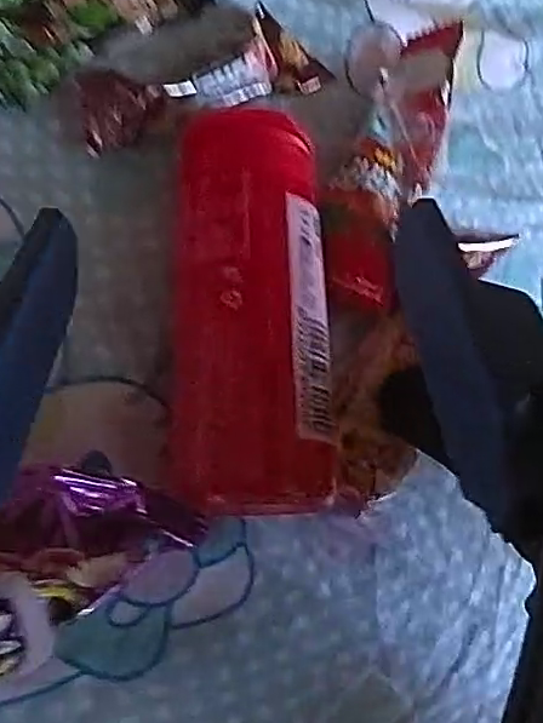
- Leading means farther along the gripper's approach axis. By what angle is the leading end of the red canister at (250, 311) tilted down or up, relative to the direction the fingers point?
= up by 34 degrees
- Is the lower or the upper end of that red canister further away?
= upper
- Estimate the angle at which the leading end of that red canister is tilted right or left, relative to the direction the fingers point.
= left by 1 degree
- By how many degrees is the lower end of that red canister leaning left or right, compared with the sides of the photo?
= right by 2 degrees
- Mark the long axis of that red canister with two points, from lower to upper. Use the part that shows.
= (255, 514) and (244, 106)
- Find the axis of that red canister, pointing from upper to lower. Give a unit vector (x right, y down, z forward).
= x=0.04, y=0.96, z=-0.29
